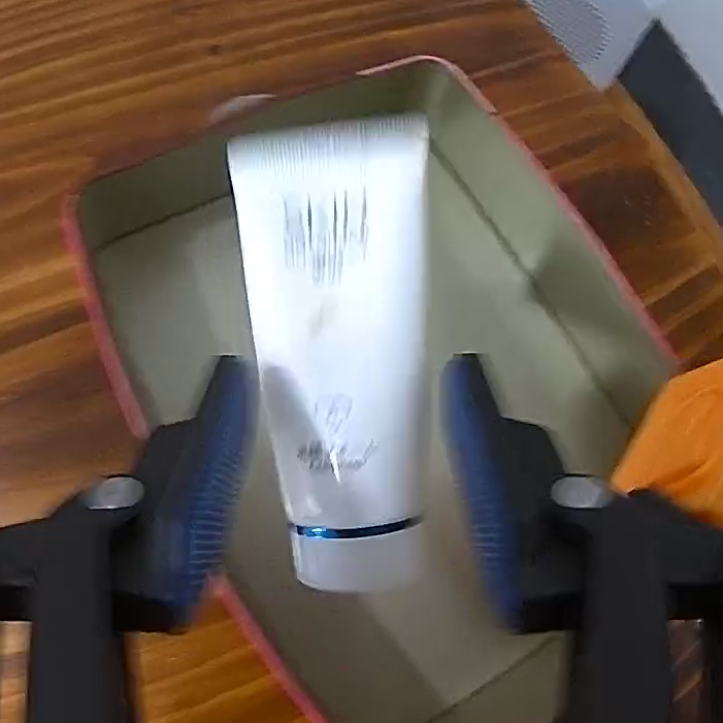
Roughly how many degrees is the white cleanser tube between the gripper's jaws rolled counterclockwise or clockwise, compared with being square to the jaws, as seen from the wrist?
4 degrees counterclockwise.
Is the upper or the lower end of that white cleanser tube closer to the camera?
The upper end.
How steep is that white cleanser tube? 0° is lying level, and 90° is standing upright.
34 degrees.
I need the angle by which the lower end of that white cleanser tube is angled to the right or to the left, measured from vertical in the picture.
4 degrees to the right.
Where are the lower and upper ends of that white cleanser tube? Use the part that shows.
359,591 and 325,121
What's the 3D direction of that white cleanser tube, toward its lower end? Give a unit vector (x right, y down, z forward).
x=0.06, y=0.95, z=0.31
